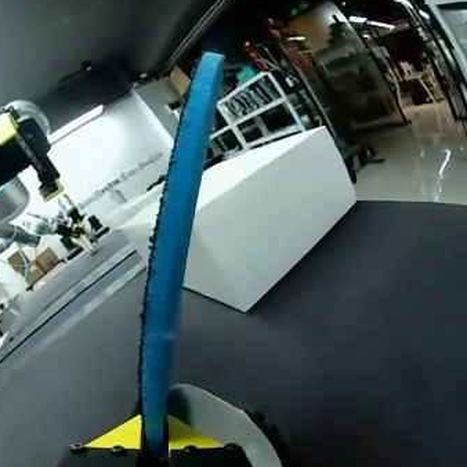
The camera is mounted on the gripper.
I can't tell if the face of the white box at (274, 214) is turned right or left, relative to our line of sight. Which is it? right
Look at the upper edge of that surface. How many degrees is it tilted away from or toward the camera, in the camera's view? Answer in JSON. {"direction": "none", "degrees": 0}
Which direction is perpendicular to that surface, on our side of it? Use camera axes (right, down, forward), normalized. (0.57, 0.04, -0.82)
